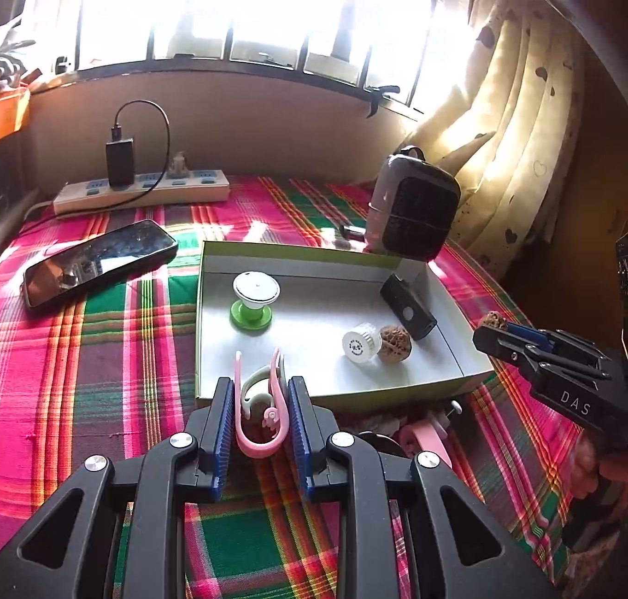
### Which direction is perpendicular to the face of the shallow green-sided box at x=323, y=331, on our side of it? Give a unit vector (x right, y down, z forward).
(0.28, -0.71, -0.64)

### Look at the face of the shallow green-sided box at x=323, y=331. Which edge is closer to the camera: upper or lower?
The lower edge

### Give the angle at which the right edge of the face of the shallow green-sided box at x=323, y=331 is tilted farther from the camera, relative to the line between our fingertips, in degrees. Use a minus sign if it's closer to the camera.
8

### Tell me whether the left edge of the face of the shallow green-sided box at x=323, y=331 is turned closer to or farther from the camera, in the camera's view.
Closer to the camera

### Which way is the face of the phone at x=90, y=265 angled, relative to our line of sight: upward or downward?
Upward

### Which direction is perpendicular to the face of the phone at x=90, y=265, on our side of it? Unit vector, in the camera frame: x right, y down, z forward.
(0.27, -0.72, -0.64)

